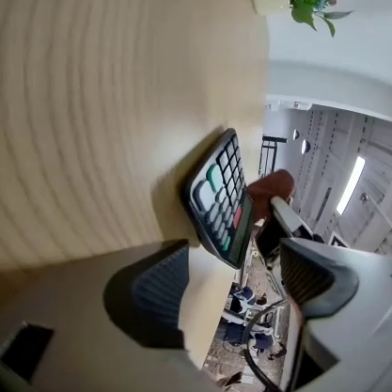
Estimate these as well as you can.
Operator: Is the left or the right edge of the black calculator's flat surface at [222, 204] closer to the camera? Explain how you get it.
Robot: Normal (right, down, forward): [0.79, 0.09, -0.60]
Result: Left
